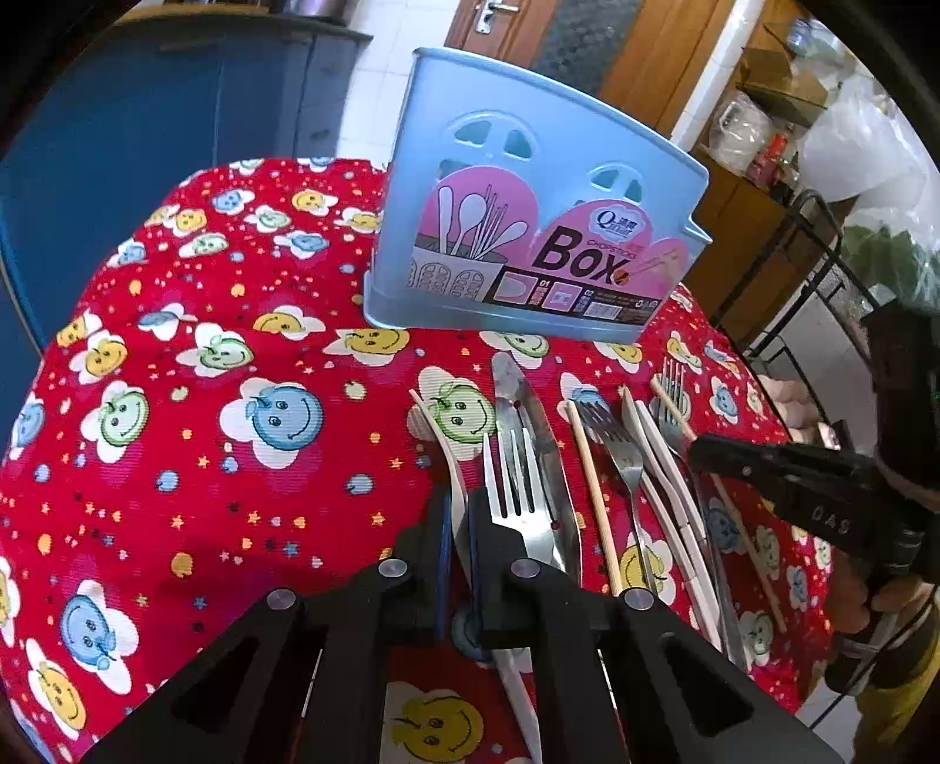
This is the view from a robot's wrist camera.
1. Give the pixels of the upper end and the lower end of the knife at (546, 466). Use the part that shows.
(504, 350) and (584, 583)
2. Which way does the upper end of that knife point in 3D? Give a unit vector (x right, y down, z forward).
x=-0.23, y=-0.80, z=0.55
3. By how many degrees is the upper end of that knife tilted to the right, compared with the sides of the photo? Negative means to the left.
-19
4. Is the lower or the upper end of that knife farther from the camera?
Upper.
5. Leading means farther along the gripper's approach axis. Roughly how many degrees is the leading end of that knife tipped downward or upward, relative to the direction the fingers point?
Up by 43°.
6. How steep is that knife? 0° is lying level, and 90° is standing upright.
3°.
